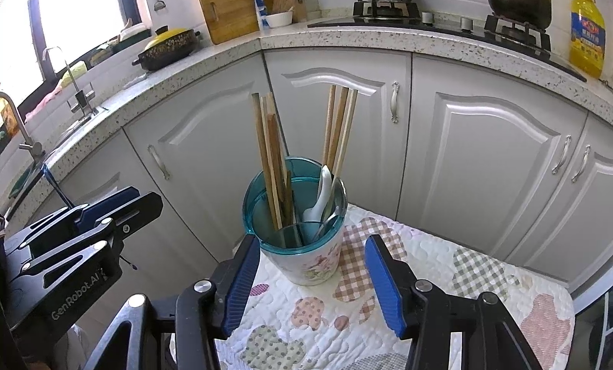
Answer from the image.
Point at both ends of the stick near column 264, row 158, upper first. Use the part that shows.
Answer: column 255, row 92 and column 275, row 224
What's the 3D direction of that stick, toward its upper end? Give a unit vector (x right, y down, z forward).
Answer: x=-0.10, y=-0.94, z=-0.34
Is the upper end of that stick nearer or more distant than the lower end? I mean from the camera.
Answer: nearer
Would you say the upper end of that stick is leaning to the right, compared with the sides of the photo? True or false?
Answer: false
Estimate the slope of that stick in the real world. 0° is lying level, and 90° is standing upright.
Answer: 66°
